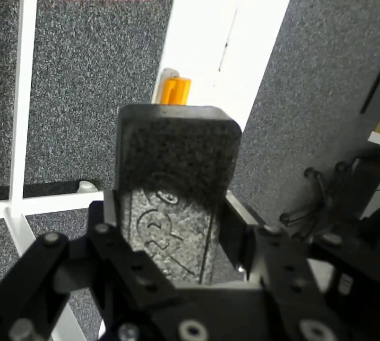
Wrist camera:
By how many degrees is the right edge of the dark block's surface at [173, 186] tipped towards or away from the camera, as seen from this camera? 11 degrees away.
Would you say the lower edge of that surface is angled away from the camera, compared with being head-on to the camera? Yes.
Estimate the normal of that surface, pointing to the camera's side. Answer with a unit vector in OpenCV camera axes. [0.22, 0.31, -0.92]
